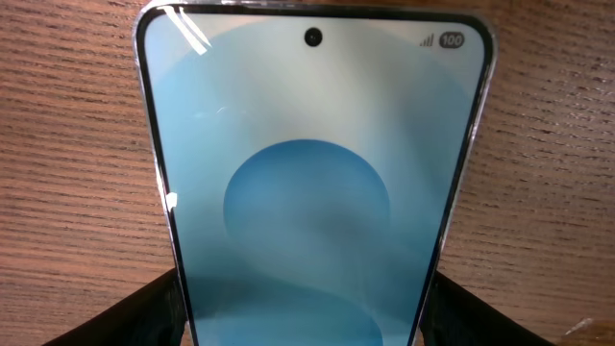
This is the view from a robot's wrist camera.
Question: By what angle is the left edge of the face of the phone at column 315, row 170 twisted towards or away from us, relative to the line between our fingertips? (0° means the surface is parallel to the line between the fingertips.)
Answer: 0 degrees

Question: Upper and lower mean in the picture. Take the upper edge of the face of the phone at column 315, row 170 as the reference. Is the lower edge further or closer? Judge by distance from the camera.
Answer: further

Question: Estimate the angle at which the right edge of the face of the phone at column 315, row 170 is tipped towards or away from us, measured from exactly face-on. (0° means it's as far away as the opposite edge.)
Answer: away by 1 degree

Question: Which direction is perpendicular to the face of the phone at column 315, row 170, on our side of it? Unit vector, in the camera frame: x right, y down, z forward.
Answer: (-0.01, 0.41, -0.91)

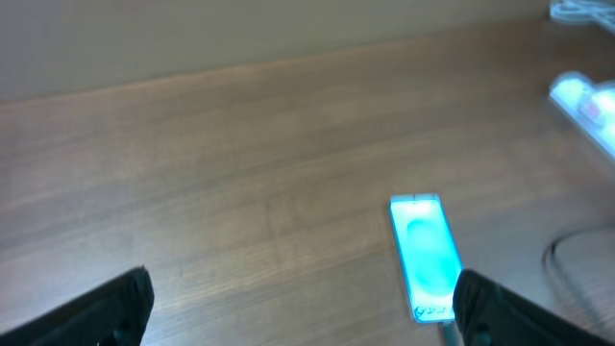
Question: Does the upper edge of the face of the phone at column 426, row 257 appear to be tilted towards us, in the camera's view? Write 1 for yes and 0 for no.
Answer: 0

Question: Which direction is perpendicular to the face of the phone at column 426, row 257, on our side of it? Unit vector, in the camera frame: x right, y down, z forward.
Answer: (0.03, -0.50, -0.86)

